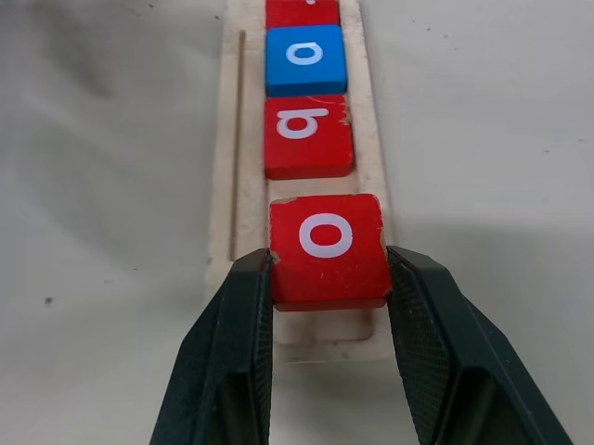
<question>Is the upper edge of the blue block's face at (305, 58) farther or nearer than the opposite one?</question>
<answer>Farther.</answer>
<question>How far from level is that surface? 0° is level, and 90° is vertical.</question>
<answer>1°.</answer>
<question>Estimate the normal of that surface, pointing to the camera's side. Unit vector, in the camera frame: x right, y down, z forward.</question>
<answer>x=-0.04, y=-0.39, z=-0.92</answer>
